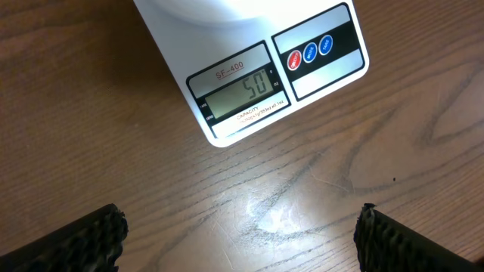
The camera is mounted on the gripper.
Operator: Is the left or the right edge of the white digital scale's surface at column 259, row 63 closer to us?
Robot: Left.
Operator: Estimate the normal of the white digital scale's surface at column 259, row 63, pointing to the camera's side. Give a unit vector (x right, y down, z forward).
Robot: x=0.18, y=0.22, z=-0.96
